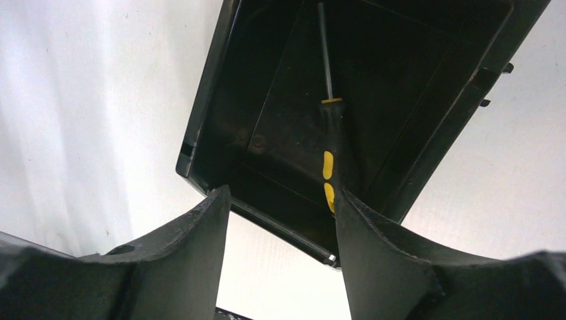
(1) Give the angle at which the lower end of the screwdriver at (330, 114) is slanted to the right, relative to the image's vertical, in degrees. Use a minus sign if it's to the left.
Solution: 3
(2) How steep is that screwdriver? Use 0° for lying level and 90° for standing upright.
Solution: 14 degrees.
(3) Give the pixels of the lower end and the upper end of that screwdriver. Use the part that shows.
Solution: (335, 216) and (324, 1)
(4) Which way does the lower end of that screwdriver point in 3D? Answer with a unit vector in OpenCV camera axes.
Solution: [0.05, 1.00, 0.02]
